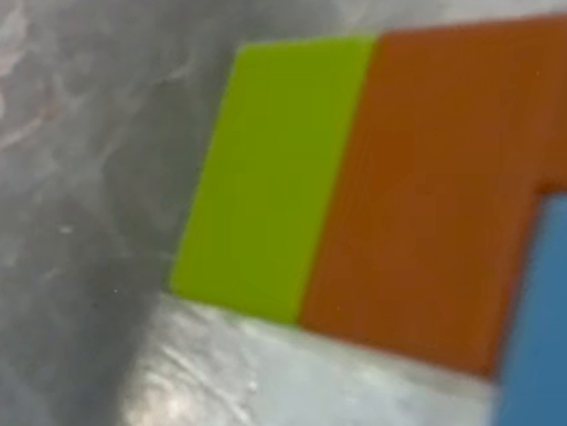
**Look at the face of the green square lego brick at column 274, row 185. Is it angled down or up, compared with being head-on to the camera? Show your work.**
Normal (right, down, forward): x=-0.71, y=-0.26, z=-0.65
Result: Up.

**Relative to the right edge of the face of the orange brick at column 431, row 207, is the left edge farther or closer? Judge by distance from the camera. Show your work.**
Normal (right, down, forward): x=-0.69, y=-0.23, z=-0.69
Result: Farther.

